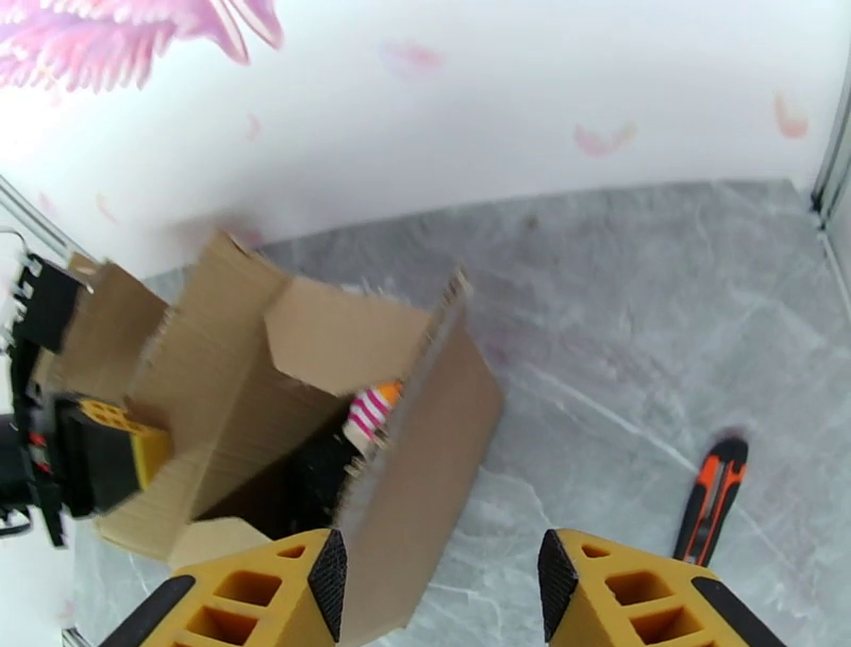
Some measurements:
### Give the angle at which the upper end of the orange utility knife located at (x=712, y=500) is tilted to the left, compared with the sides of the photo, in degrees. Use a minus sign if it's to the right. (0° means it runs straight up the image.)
-20

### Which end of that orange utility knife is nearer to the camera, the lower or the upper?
Lower

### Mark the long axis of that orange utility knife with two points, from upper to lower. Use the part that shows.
(x=733, y=436) and (x=687, y=562)

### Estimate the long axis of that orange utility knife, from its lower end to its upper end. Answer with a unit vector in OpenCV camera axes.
x=0.47, y=-0.83, z=0.29

